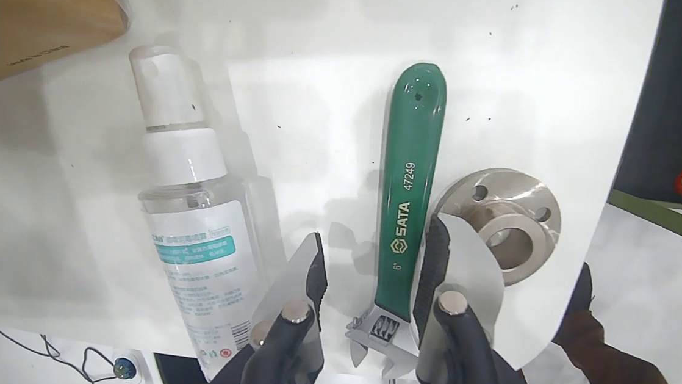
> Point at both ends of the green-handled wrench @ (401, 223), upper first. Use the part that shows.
(427, 63) and (375, 376)
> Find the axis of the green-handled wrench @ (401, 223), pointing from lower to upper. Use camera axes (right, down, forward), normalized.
x=0.09, y=-0.97, z=-0.24
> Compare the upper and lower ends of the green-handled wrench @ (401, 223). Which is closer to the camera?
upper
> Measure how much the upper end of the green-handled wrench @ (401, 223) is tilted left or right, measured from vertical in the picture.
right by 9 degrees
